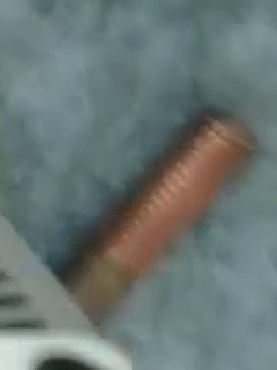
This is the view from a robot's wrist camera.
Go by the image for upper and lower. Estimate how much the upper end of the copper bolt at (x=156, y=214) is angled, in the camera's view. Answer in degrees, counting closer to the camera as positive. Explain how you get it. Ends: upper (x=235, y=120); lower (x=77, y=306)
Axis, lower to upper (right, down, forward): [0.61, -0.77, -0.20]
Result: 12
